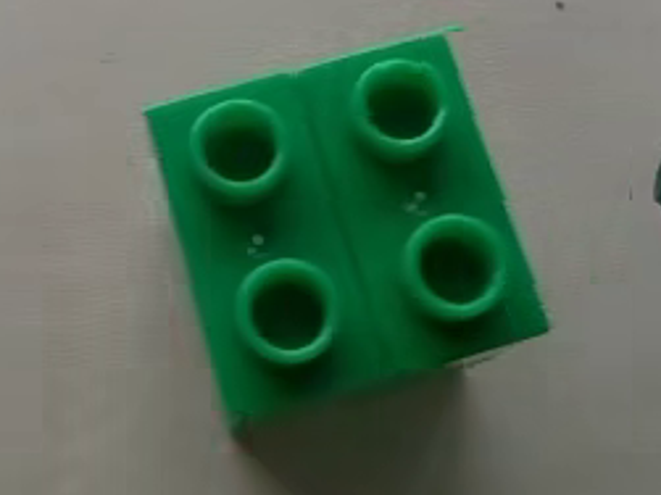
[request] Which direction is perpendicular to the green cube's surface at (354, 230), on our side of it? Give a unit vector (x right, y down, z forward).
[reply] (0.04, -0.24, -0.97)
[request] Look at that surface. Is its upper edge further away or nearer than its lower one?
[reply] Further away.
